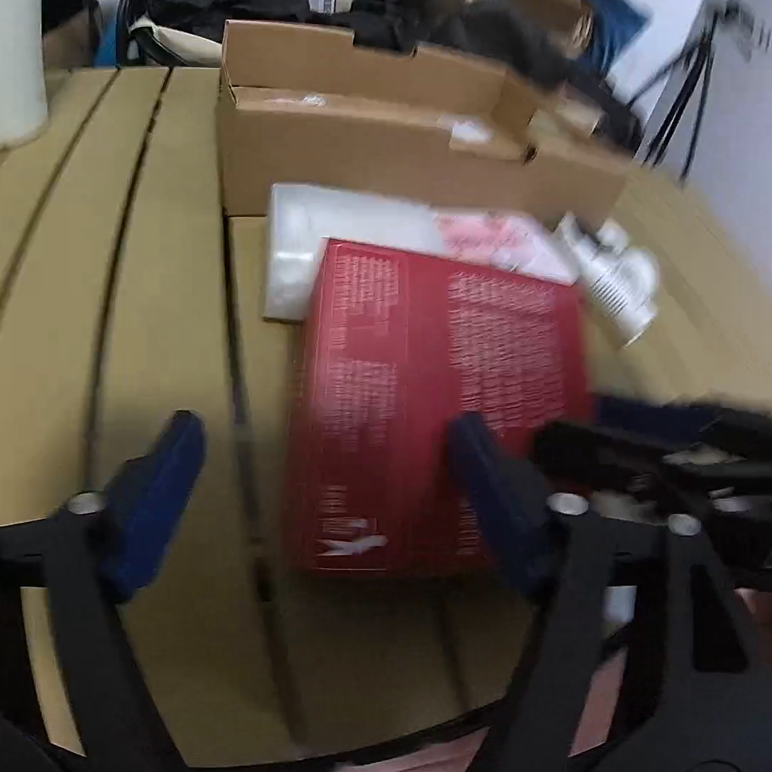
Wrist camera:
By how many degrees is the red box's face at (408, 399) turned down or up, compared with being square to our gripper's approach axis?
up by 38 degrees
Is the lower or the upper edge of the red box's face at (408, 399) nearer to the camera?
the lower edge
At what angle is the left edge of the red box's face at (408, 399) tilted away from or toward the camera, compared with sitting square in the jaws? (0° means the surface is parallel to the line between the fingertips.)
toward the camera by 8 degrees
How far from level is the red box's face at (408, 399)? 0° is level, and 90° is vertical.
19 degrees
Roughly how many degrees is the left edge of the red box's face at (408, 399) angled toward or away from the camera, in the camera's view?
toward the camera by 20 degrees
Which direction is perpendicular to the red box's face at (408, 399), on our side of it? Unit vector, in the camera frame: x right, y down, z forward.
x=0.28, y=-0.21, z=-0.94
